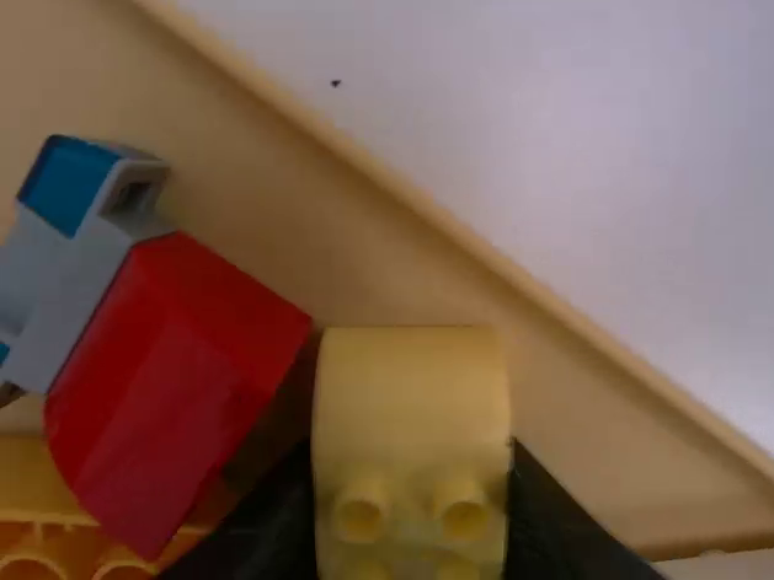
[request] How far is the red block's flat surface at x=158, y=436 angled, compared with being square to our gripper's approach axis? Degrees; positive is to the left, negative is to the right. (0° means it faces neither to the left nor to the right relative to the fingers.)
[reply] 13
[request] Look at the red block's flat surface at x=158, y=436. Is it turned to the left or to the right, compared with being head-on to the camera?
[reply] left
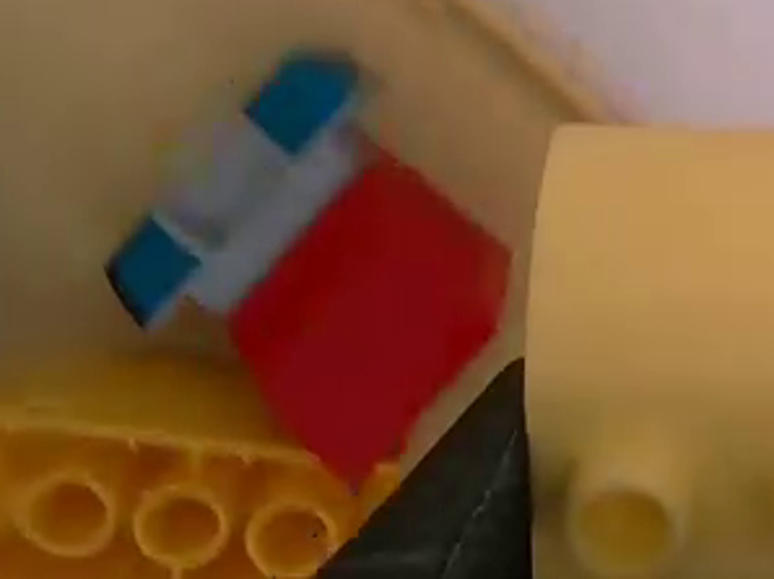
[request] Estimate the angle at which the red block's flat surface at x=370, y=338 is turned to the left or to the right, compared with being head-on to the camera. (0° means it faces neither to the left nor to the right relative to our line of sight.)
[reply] left by 22°
